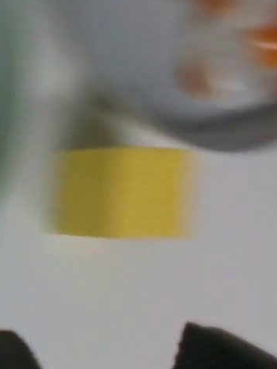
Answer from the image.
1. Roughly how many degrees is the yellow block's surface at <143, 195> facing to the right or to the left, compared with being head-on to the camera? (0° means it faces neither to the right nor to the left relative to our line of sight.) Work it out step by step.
Normal (right, down, forward): x=0.68, y=0.04, z=-0.73
Result: 43° right
